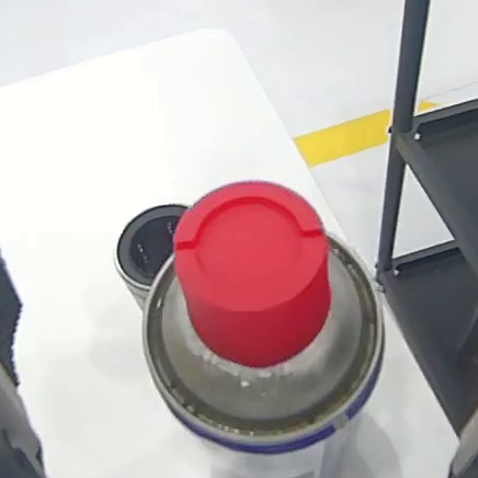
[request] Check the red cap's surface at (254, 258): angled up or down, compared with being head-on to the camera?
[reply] Up
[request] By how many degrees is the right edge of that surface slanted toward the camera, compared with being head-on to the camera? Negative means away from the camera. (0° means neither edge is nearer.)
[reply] 8
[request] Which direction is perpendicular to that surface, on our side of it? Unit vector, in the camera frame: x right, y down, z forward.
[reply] (-0.14, -0.52, -0.84)
